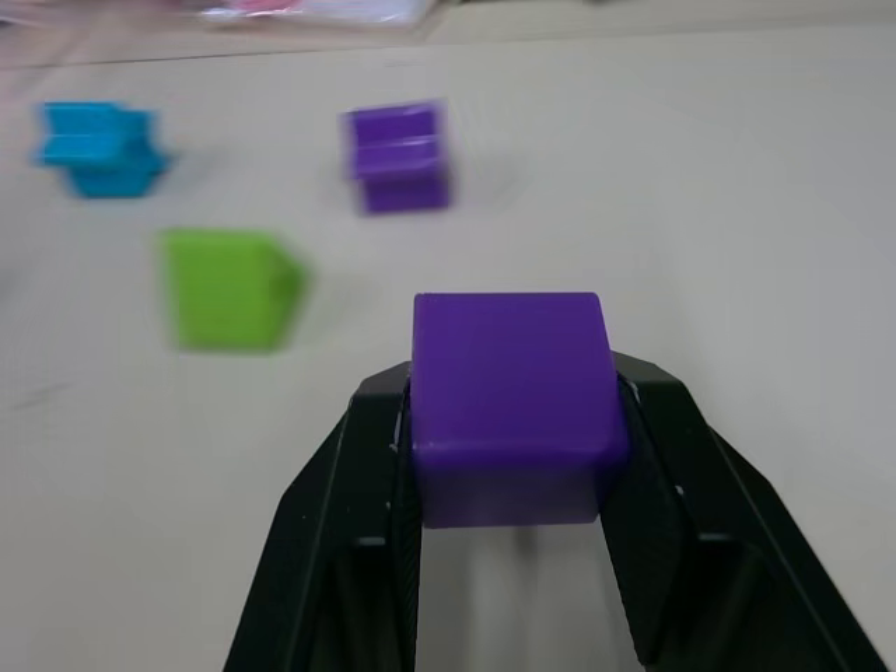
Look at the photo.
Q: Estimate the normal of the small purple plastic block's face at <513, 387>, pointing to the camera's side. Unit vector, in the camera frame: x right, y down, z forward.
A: x=0.00, y=-0.59, z=-0.81
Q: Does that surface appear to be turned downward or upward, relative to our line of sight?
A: up
